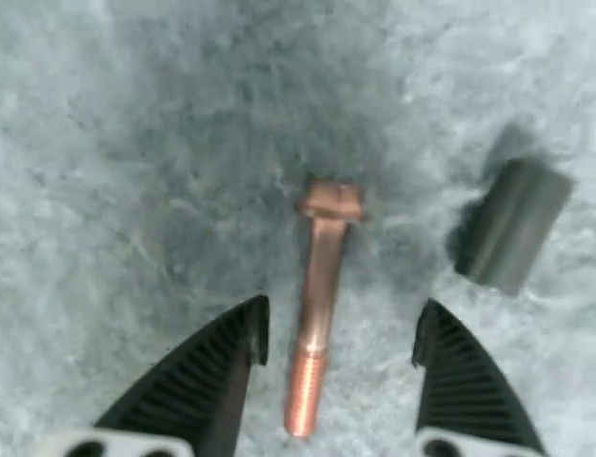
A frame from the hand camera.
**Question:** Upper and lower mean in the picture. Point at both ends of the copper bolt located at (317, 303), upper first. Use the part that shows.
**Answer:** (332, 182) and (301, 437)

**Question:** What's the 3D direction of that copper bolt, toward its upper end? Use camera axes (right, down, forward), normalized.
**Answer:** x=0.11, y=-0.98, z=-0.16

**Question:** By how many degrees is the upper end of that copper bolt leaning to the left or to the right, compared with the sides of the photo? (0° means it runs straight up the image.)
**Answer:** to the right by 7°

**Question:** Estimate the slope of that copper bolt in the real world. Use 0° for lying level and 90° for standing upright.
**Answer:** 3°

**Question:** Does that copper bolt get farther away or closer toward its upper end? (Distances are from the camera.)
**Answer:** closer

